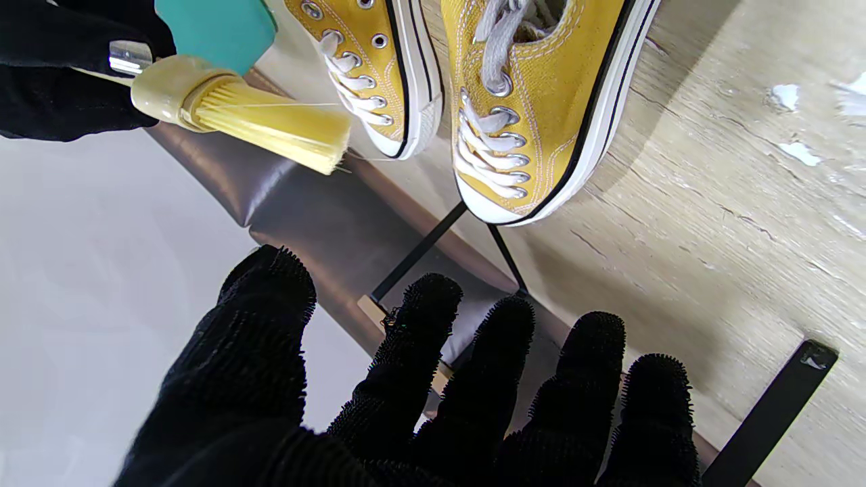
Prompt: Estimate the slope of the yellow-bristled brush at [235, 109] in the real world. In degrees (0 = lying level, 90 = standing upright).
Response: 28°.

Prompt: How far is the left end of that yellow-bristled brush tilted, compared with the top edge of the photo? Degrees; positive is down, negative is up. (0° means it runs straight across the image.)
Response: -20

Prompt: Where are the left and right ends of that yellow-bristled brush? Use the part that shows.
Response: [87, 57] and [346, 149]

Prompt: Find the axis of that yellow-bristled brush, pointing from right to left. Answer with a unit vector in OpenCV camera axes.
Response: [-0.92, -0.29, -0.25]

